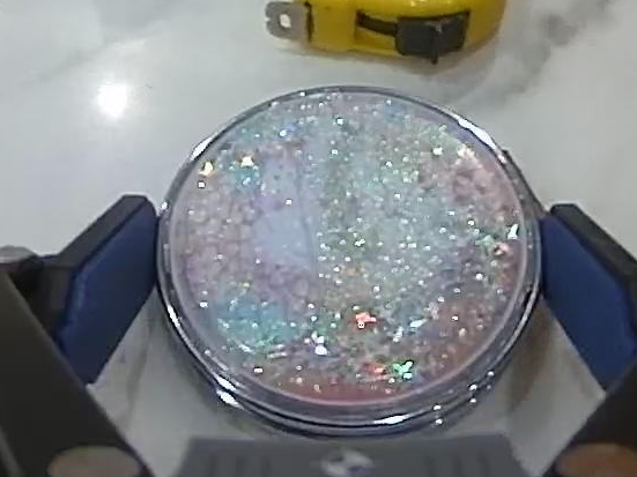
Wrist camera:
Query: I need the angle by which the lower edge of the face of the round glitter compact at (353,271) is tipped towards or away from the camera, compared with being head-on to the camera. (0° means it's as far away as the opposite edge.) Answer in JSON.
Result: {"direction": "towards", "degrees": 25}
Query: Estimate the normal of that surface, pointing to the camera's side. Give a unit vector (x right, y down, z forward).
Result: [-0.02, -0.45, -0.89]
